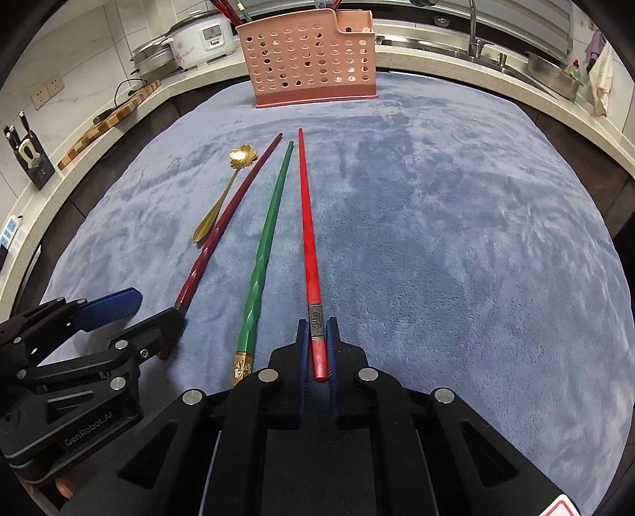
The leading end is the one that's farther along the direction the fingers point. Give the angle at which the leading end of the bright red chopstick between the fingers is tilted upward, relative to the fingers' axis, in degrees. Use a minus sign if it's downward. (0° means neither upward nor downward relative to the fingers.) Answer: 42
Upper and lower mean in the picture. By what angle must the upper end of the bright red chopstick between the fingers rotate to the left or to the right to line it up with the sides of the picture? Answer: turn it 5° right
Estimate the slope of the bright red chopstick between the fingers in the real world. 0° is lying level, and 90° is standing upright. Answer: 1°
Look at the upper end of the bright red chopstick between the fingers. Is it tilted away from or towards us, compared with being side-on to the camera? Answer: away
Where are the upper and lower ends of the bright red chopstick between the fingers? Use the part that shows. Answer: column 300, row 128 and column 321, row 381
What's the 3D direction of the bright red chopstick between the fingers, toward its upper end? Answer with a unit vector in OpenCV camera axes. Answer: x=-0.09, y=-0.82, z=0.57
